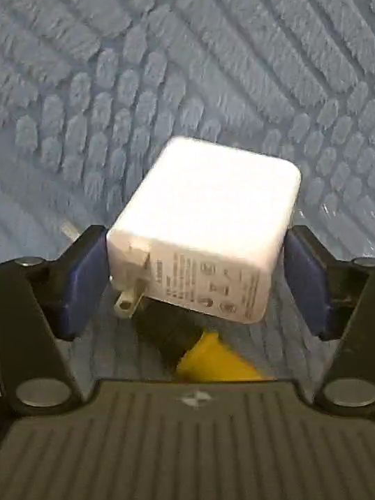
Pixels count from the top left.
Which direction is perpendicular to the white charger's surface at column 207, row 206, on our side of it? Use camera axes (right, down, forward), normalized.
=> (0.04, -0.56, -0.83)
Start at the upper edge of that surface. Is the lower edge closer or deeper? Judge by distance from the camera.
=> Closer.
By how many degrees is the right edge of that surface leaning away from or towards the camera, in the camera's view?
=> 5° away from the camera.
